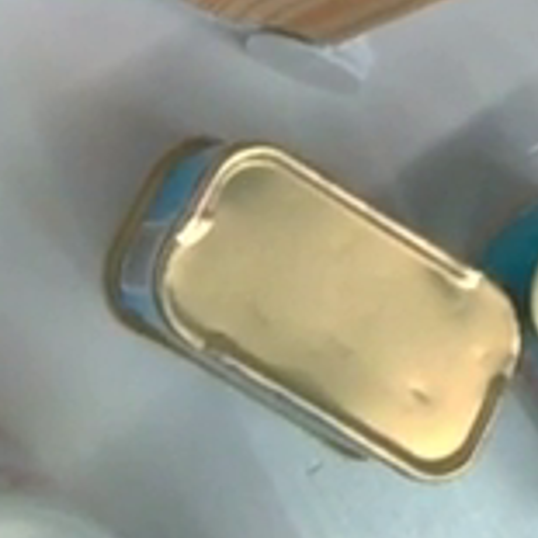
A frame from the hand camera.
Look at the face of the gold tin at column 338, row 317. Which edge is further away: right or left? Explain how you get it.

Normal (right, down, forward): [0.30, 0.04, -0.95]
Result: right

